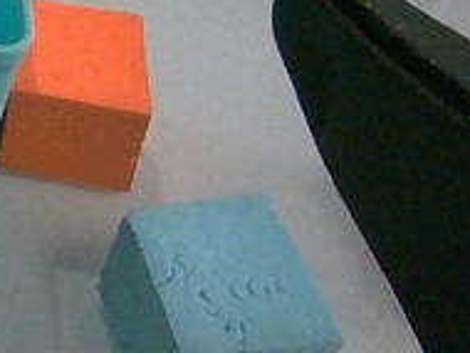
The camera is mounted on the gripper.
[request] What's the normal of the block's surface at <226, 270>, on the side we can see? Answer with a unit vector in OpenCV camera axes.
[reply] [0.25, -0.61, -0.75]
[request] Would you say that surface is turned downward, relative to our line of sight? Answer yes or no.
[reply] no
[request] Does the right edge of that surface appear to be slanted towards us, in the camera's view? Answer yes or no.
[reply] no
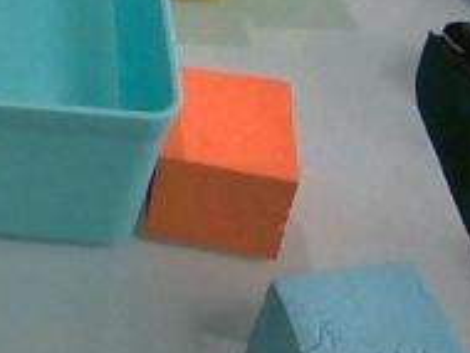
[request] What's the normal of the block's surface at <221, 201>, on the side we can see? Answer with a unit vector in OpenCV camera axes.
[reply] [0.01, 0.77, -0.64]
